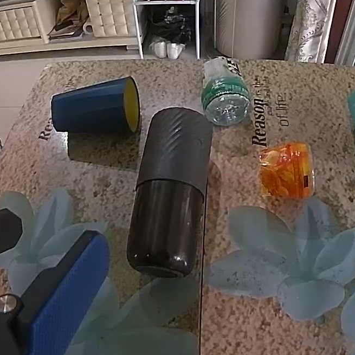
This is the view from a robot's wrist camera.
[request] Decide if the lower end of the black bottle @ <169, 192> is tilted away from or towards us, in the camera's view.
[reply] Towards us.
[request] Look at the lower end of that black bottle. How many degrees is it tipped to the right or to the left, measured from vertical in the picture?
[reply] To the left by 6°.
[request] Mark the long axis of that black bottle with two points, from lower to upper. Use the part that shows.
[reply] <161, 277> and <179, 107>
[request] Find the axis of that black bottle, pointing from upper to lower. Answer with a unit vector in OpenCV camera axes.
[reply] x=-0.10, y=0.91, z=-0.41
